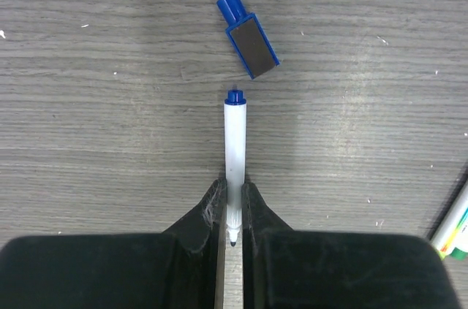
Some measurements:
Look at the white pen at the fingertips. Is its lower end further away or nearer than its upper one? Further away
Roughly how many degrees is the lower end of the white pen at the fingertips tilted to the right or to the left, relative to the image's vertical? 1 deg to the left
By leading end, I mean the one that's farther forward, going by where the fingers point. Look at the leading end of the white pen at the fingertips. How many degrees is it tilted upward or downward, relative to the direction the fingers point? 68 deg upward
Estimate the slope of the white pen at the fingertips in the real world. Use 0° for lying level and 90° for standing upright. 4 deg
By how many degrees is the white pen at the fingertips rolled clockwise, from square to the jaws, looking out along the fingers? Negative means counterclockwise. 0
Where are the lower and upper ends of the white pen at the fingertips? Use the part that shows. (233, 245) and (236, 89)
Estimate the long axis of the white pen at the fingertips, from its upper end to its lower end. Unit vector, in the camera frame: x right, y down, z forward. x=-0.01, y=0.88, z=0.48
